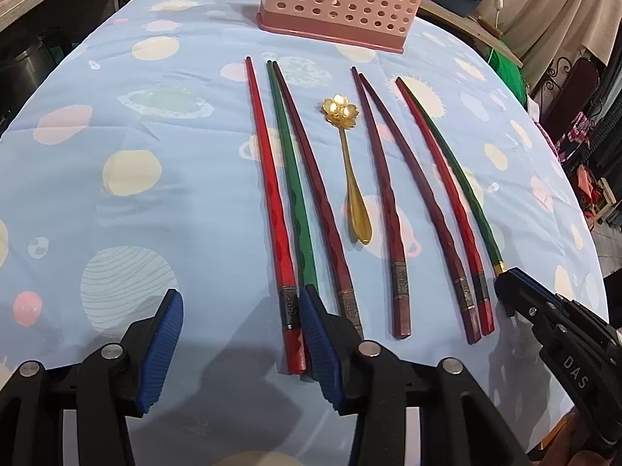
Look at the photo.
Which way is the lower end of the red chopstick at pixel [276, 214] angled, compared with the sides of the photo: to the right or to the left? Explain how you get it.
Ends: lower [296, 374]; upper [247, 56]
Result: To the right.

